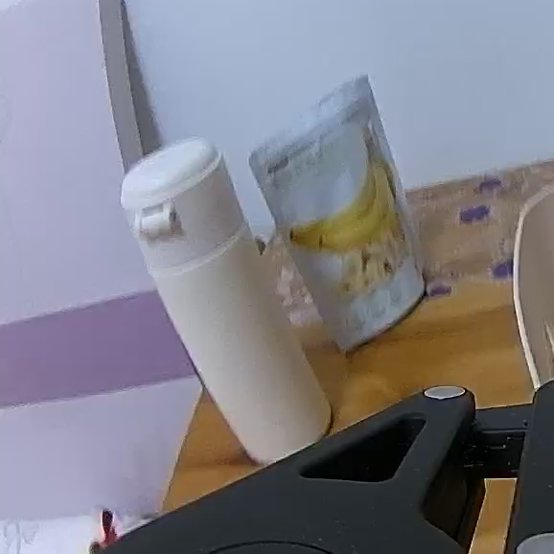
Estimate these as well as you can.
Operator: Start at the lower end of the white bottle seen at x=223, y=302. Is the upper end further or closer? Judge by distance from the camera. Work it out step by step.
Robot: Ends: upper x=169, y=145; lower x=294, y=452
Axis, lower to upper (right, down, forward): x=-0.32, y=-0.84, z=-0.44
Result: closer
